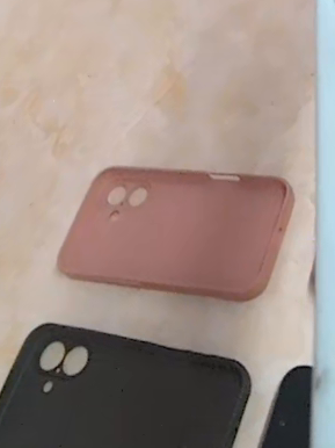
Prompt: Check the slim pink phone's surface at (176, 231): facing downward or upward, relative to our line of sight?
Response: Upward.

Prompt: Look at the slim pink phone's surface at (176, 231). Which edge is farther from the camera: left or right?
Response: The left edge.

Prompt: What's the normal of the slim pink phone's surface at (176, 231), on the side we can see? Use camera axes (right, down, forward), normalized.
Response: (-0.45, -0.54, -0.71)

